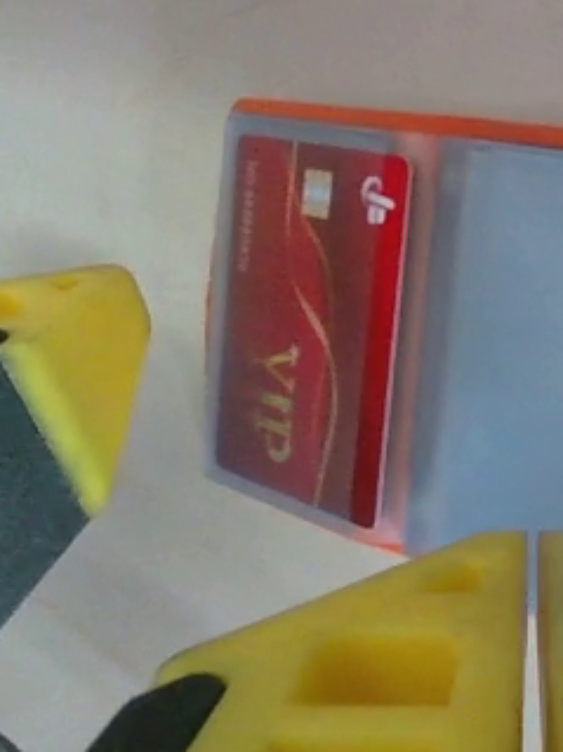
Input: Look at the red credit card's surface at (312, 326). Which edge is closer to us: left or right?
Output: right
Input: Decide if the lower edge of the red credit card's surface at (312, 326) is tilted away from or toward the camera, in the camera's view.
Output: away
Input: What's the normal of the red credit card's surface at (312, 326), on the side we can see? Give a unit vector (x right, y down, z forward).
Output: (-0.71, 0.15, -0.69)
